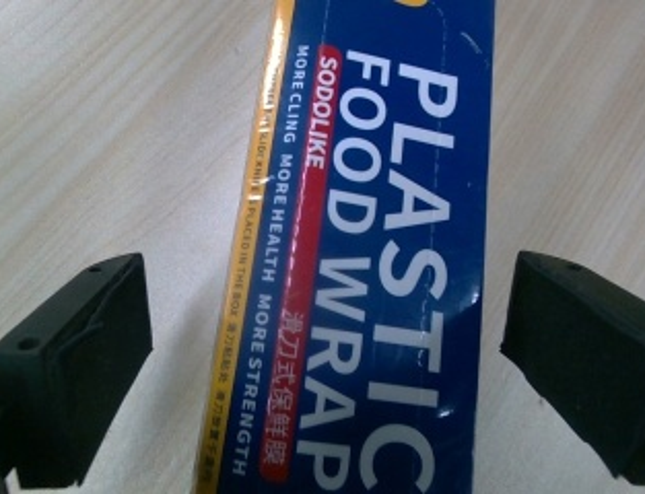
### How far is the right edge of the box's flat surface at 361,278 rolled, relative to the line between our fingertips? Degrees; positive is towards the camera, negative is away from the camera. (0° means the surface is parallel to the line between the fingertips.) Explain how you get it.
Normal (right, down, forward): x=0.23, y=-0.19, z=-0.95
Line between the fingertips: x=1.00, y=0.00, z=0.08
Result: -9

